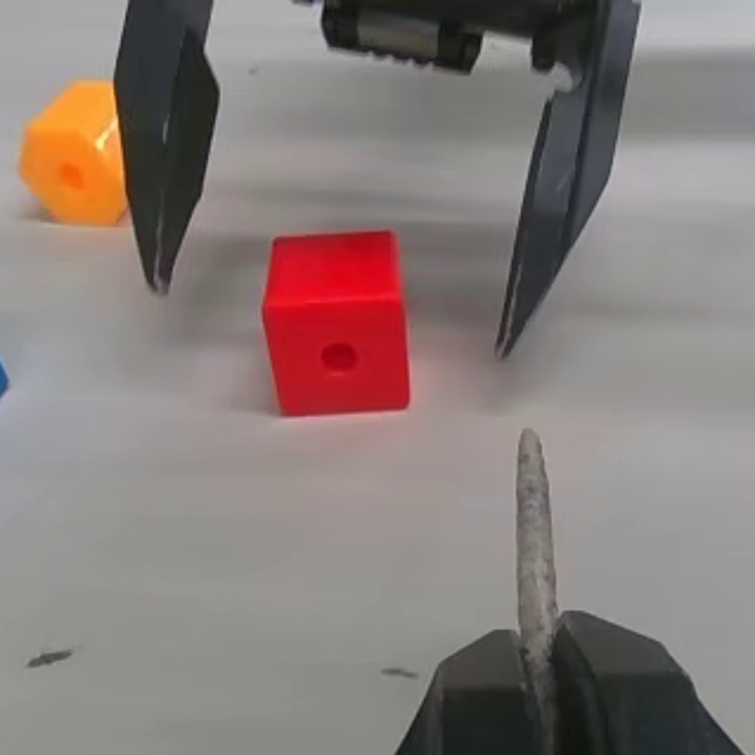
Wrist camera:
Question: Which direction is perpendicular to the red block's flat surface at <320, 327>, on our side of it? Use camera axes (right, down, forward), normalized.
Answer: (0.00, 0.56, -0.83)

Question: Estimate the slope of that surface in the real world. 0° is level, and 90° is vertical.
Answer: 87°

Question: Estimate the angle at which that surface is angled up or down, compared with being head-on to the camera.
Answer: 31° down

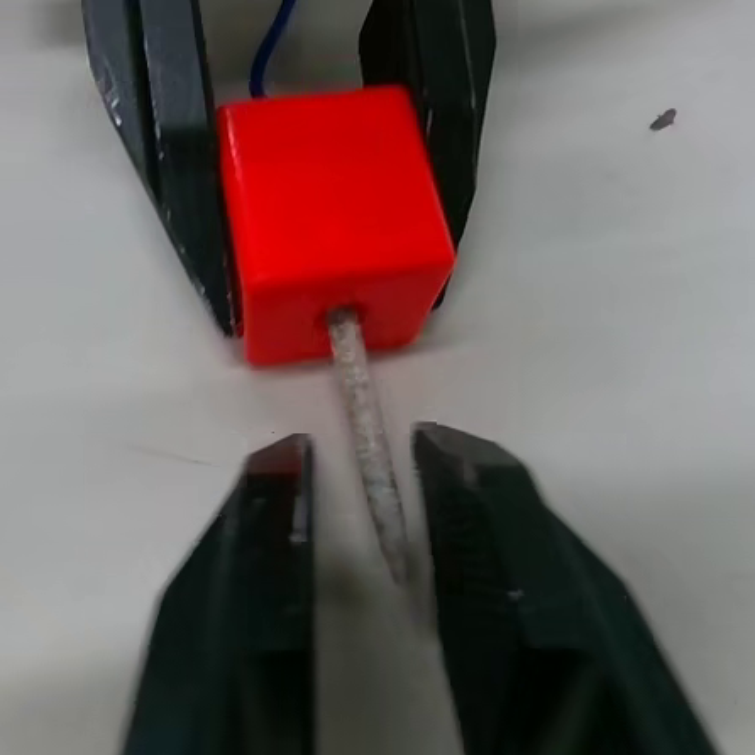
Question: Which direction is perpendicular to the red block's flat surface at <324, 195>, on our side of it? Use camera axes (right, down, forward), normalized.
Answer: (0.17, -0.32, -0.93)

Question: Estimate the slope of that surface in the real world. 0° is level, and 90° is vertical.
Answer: 4°

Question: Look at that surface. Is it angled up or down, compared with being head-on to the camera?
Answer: up

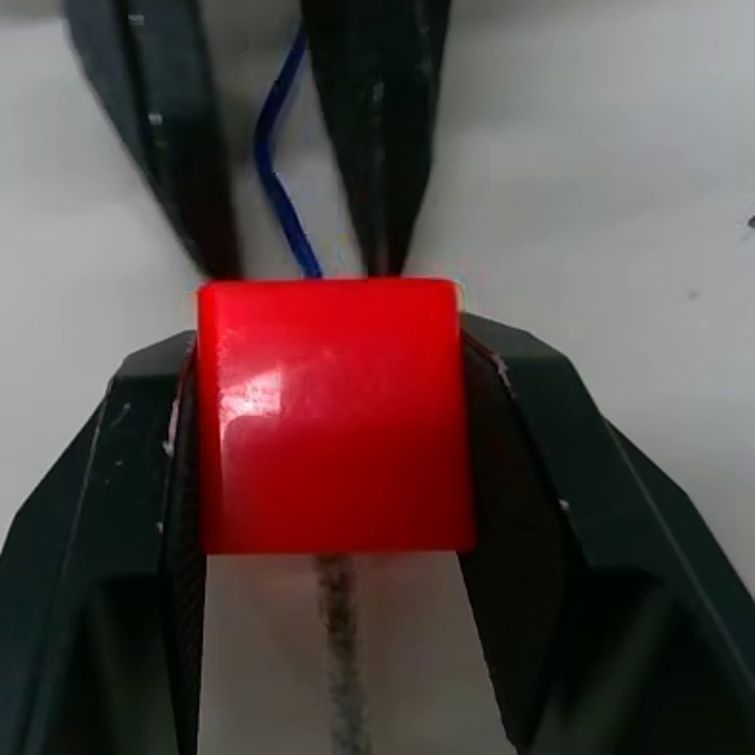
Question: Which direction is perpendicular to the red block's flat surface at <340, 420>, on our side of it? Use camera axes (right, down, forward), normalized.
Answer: (0.12, -0.15, -0.98)

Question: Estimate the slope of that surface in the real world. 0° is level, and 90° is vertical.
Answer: 6°

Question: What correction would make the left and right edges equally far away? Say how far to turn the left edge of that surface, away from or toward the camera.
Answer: turn it 4° away from the camera

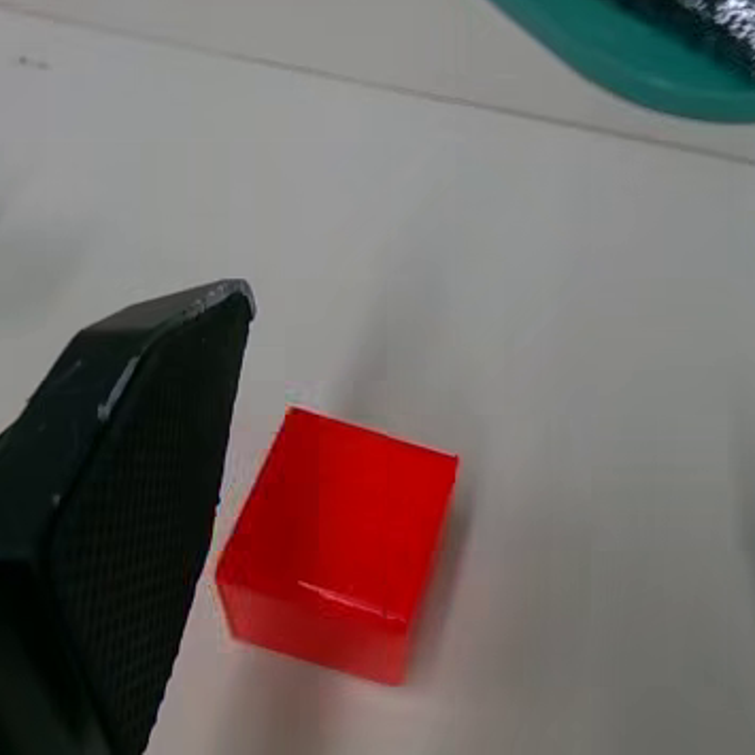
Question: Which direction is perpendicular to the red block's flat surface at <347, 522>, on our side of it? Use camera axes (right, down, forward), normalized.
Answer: (0.04, -0.50, -0.87)

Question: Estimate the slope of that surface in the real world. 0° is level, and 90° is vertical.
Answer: 7°

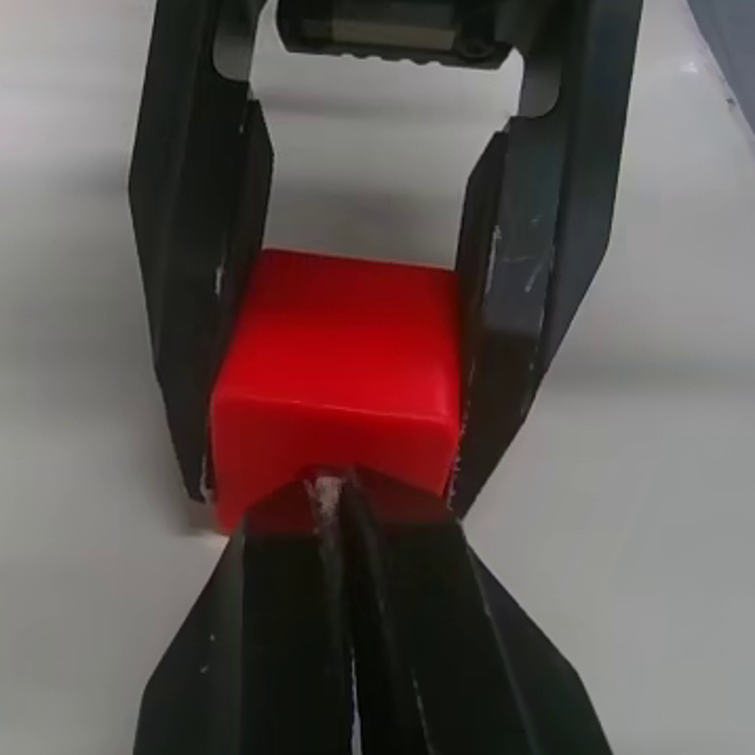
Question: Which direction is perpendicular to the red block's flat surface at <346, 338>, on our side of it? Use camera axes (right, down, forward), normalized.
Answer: (0.10, -0.71, -0.70)

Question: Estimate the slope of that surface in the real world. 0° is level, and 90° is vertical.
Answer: 5°

